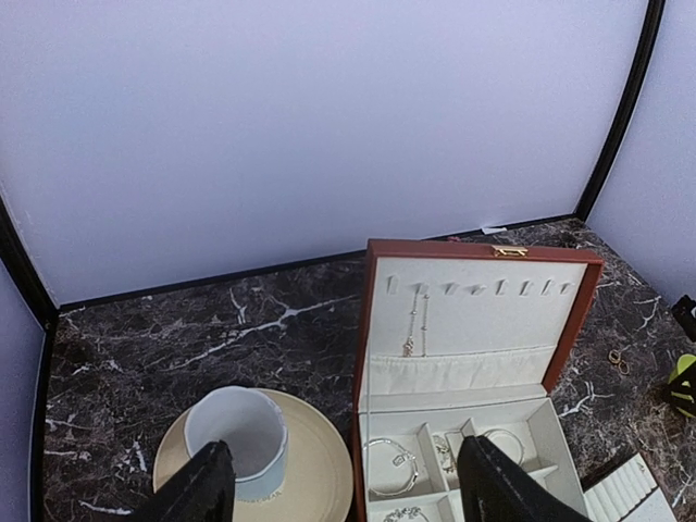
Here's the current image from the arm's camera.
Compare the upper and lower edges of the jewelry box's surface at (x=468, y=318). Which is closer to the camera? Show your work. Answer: Normal (right, down, forward): [0.09, 0.42, -0.90]
Result: The upper edge
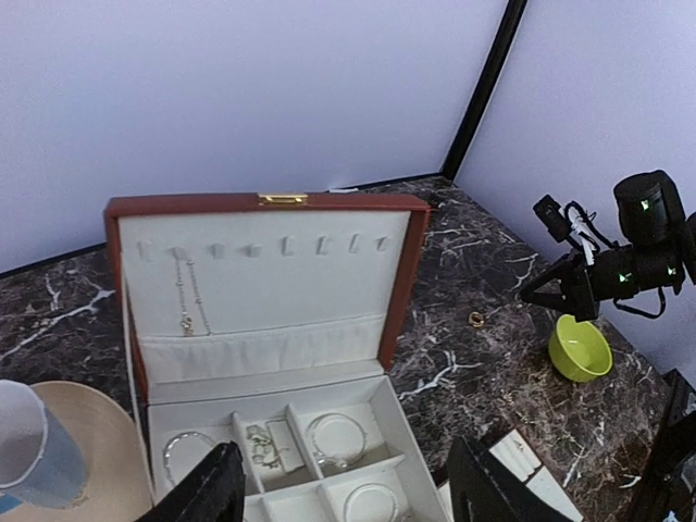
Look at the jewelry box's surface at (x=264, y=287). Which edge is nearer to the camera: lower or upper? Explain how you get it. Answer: Normal (right, down, forward): [0.37, 0.47, -0.80]
Result: The upper edge
